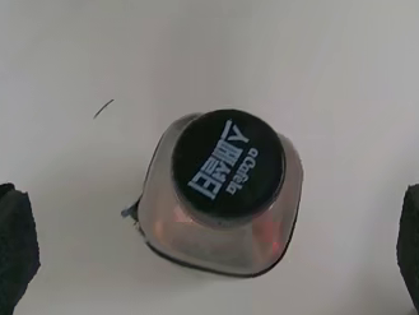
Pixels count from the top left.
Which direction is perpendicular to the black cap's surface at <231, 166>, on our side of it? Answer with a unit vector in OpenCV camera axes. x=-0.03, y=-0.26, z=-0.97
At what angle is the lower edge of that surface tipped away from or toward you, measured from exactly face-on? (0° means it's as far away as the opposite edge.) 14° toward
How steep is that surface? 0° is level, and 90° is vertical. 3°
